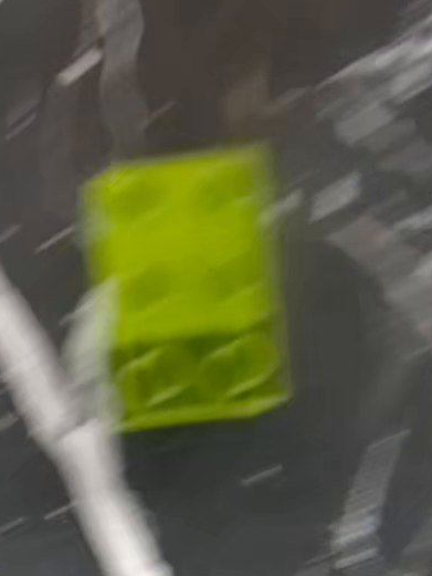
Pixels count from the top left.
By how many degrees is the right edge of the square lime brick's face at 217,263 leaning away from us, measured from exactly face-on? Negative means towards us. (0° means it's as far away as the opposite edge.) 6
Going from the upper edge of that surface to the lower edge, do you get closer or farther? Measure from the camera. Closer
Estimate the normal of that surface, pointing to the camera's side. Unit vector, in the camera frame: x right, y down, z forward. [0.10, -0.24, -0.97]
